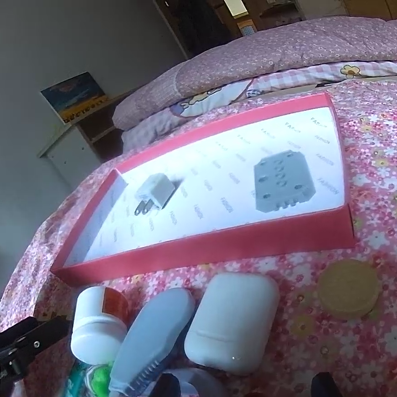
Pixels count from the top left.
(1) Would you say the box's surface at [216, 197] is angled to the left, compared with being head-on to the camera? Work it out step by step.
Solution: Normal (right, down, forward): x=-0.50, y=-0.71, z=-0.50
Result: yes
